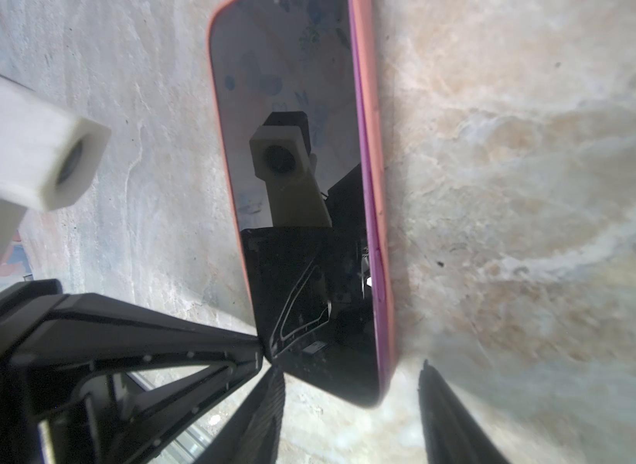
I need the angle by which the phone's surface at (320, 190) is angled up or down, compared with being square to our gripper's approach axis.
up by 13 deg
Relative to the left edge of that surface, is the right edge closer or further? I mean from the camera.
closer
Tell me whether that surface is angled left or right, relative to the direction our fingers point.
left
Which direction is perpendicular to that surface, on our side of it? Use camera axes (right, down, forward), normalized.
[-0.55, 0.21, -0.81]
